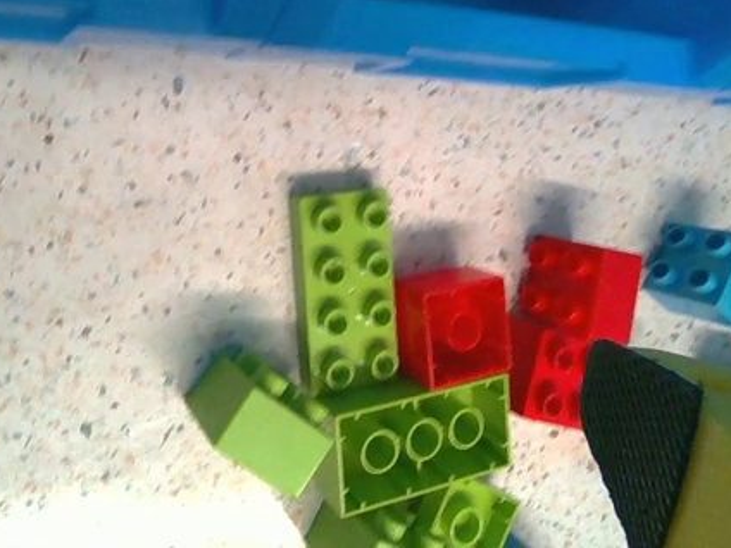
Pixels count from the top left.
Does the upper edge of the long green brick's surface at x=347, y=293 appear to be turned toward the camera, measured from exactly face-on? Yes
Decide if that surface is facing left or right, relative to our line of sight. Right
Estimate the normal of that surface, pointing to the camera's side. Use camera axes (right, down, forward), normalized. [0.44, 0.18, -0.88]
